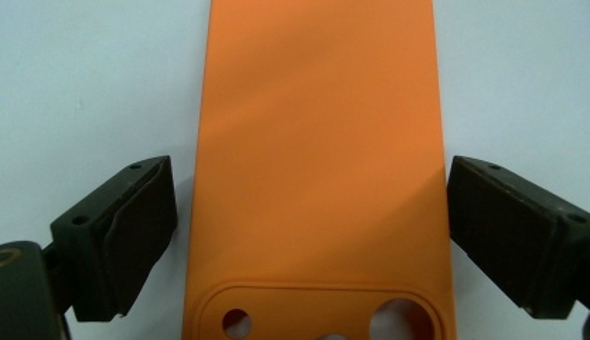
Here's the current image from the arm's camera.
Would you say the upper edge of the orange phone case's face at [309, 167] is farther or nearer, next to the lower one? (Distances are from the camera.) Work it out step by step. Normal (right, down, forward): [-0.01, -0.20, -0.98]
Result: farther
